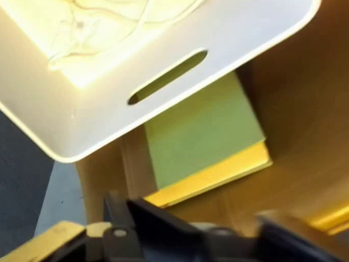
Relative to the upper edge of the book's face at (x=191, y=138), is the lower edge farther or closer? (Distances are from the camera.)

Closer.

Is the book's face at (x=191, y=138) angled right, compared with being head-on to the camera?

Nope.

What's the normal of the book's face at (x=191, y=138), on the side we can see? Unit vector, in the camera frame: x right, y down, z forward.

[-0.50, -0.48, -0.72]

